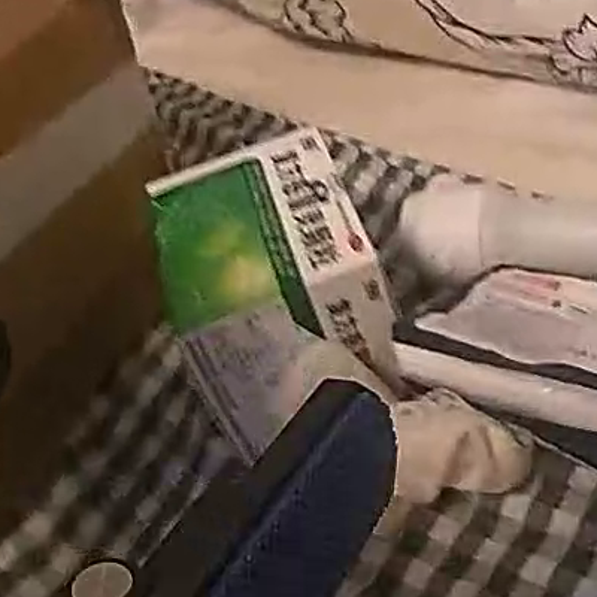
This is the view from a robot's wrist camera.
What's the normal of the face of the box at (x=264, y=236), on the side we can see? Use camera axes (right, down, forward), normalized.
x=-0.30, y=-0.67, z=-0.68
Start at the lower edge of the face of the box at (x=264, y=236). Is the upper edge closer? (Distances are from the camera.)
no
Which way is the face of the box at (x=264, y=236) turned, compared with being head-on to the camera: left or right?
left
